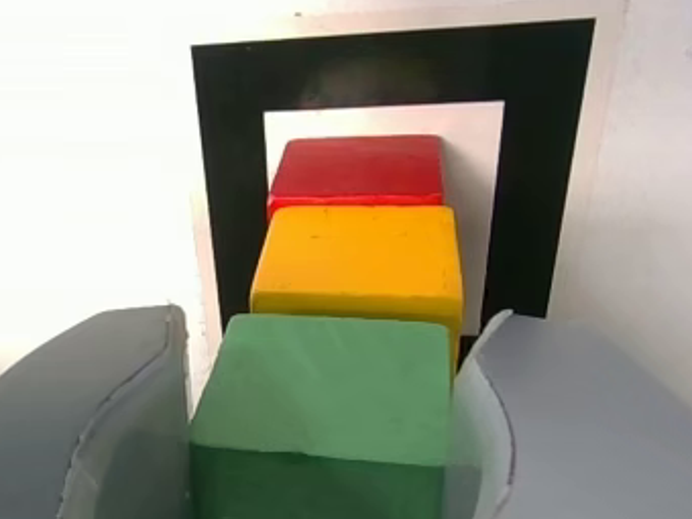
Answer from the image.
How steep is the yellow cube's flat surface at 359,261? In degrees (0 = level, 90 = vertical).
88°

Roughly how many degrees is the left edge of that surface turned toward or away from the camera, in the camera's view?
2° toward

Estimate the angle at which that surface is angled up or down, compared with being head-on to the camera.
61° up

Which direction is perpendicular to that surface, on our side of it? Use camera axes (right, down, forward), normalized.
[0.01, -0.87, -0.49]

